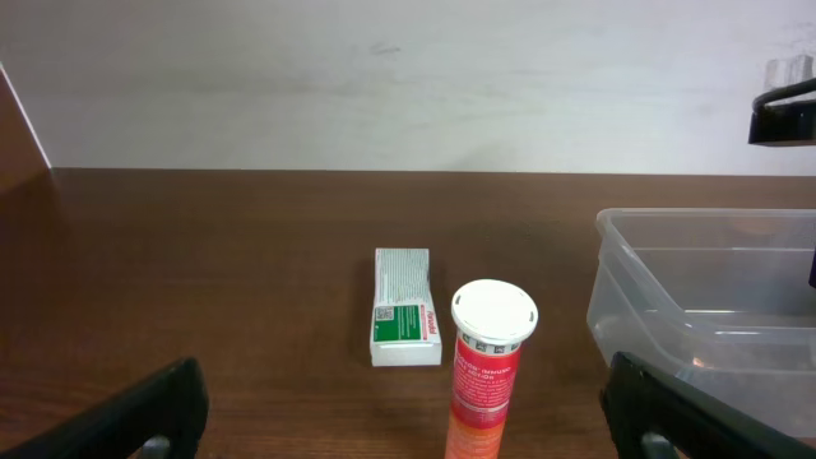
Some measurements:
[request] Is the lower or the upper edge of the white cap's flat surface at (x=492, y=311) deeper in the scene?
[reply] The upper edge
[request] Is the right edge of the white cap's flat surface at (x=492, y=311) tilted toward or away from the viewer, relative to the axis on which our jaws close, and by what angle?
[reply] 1° away from the viewer
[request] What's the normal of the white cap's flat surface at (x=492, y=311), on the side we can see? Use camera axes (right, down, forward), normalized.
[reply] x=0.02, y=-0.78, z=-0.62
